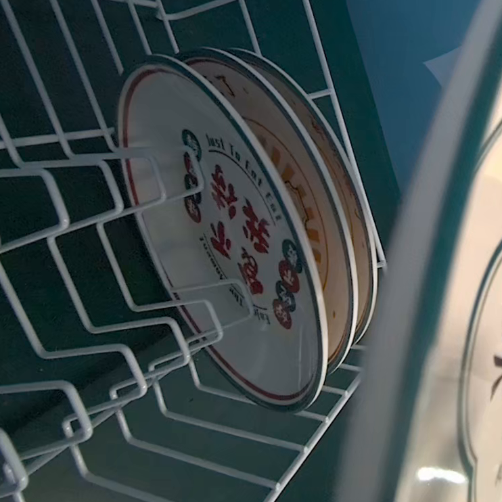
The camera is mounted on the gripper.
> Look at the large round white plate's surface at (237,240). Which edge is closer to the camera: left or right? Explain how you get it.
Normal (right, down, forward): x=-0.82, y=0.39, z=-0.41
Result: right
